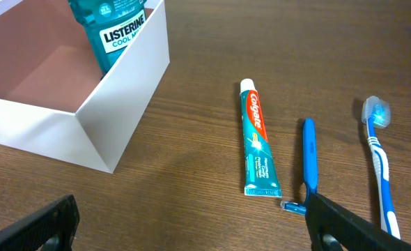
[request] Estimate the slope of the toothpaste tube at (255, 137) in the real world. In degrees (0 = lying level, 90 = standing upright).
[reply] 6°
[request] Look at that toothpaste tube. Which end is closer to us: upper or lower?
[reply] the lower end
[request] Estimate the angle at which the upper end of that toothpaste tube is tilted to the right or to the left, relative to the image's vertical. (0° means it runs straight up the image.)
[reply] 9° to the left
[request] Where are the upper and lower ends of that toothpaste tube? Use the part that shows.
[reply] (245, 79) and (264, 197)
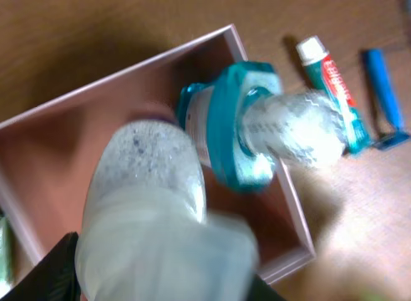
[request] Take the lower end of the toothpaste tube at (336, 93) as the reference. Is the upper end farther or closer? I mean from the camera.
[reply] closer
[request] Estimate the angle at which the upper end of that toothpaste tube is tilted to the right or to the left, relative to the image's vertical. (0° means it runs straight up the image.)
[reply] 30° to the left
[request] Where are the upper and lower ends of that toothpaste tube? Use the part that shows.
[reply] (304, 39) and (369, 149)
